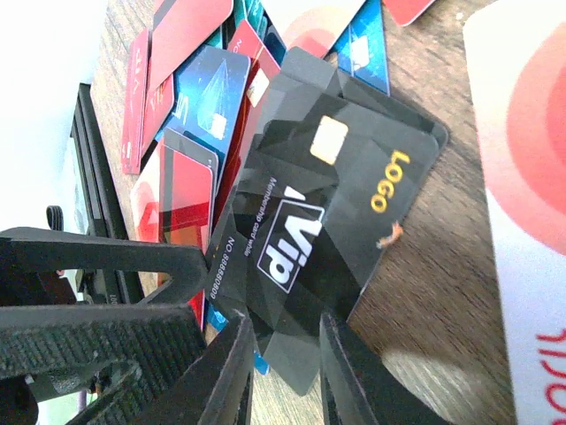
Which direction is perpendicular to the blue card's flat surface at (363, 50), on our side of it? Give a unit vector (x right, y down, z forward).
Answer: (-0.72, -0.02, -0.69)
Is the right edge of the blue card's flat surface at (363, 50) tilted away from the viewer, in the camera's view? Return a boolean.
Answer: false
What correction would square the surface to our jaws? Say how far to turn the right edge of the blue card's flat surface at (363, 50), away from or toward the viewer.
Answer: turn it away from the viewer by 45 deg
